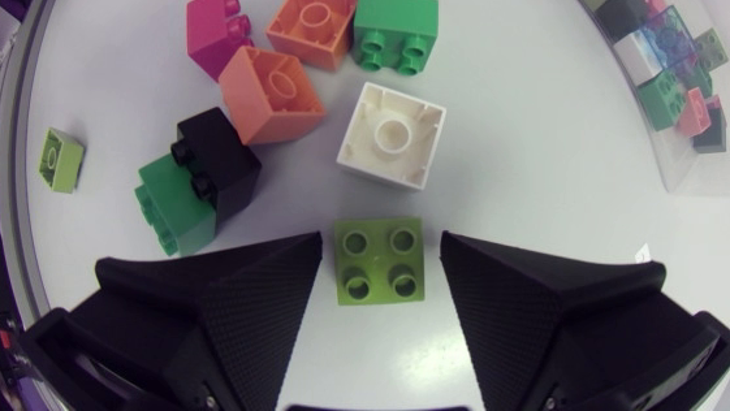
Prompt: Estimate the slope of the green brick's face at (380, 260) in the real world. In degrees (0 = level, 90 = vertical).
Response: 1°

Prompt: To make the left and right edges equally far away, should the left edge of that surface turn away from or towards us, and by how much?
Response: turn it away from us by 3°

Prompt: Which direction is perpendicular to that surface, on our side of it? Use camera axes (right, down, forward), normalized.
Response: x=0.00, y=-0.02, z=-1.00

